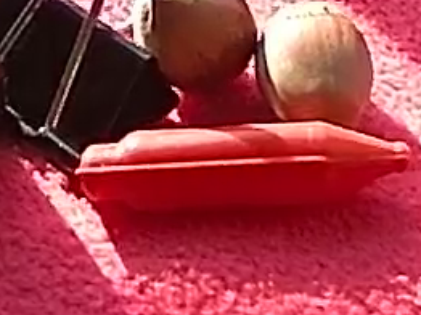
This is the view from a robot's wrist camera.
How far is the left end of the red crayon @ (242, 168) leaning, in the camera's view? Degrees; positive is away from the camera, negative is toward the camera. -3
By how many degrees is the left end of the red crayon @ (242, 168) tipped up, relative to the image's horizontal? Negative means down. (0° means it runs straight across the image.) -4
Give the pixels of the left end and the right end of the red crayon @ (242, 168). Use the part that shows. (74, 178) and (410, 155)
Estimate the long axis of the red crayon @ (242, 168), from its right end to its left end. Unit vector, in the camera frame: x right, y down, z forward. x=-1.00, y=0.07, z=-0.02
